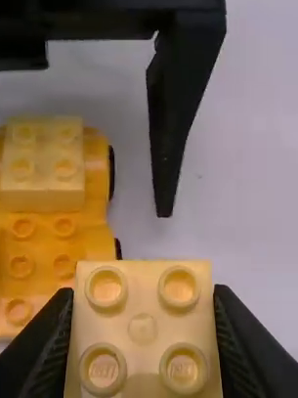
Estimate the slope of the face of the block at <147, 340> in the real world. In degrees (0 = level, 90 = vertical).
8°.

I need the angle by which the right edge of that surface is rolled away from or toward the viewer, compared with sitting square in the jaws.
Away by 1°.

